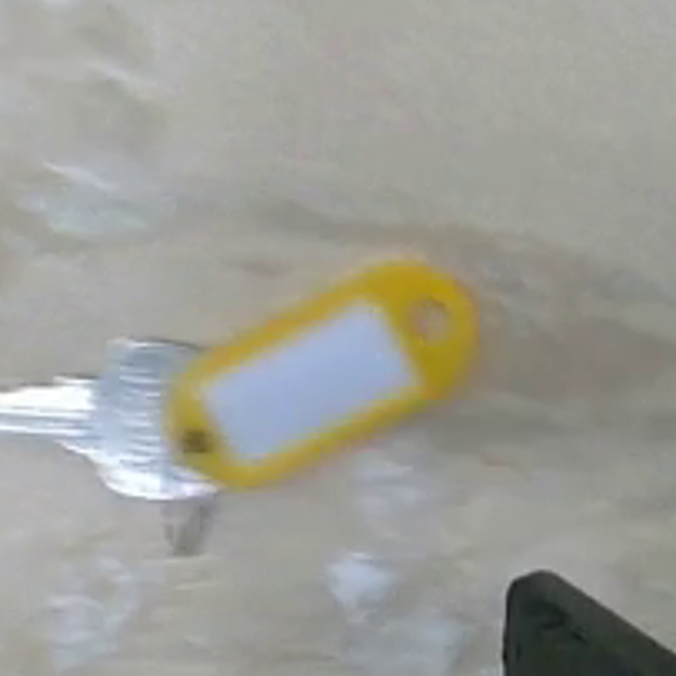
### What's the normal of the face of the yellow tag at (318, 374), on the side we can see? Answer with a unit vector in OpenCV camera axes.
x=-0.09, y=0.26, z=-0.96

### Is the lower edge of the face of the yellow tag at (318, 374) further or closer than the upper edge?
further

